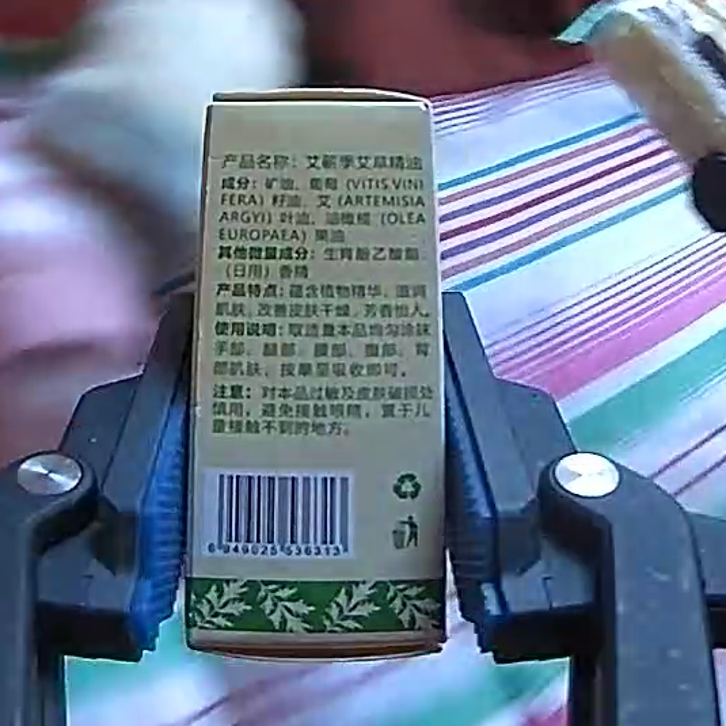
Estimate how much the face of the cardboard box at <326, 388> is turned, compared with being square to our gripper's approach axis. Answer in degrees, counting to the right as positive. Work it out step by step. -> Normal (right, down, forward): (0.04, -0.15, -0.99)
Fingers: (-0.06, -0.56, 0.83)
Result: -2
